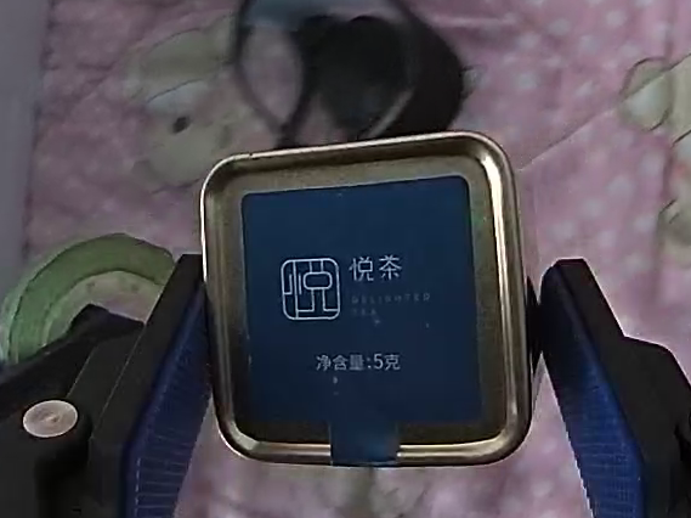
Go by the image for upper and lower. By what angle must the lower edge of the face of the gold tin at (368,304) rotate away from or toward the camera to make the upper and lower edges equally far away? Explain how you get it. Normal (right, down, forward): (-0.32, 0.03, -0.95)
Result: turn it 5° toward the camera
